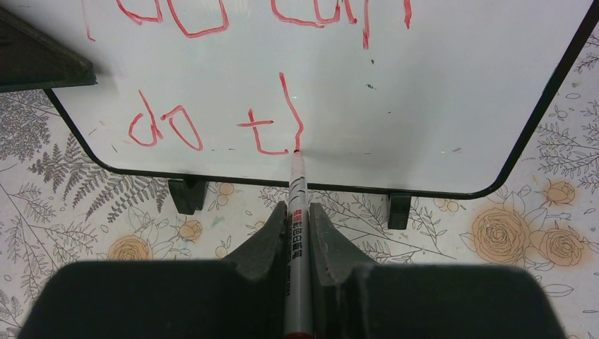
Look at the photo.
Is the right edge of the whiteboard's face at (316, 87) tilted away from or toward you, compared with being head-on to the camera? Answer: toward
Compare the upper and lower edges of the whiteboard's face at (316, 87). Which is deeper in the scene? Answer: lower
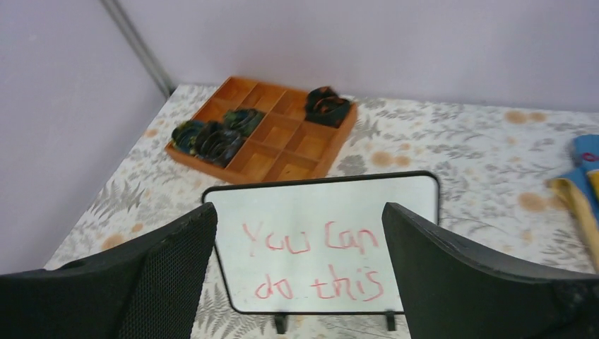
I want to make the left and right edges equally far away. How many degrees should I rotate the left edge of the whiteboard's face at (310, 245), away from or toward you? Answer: turn it toward me by 8 degrees
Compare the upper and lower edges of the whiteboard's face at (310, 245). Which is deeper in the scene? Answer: lower
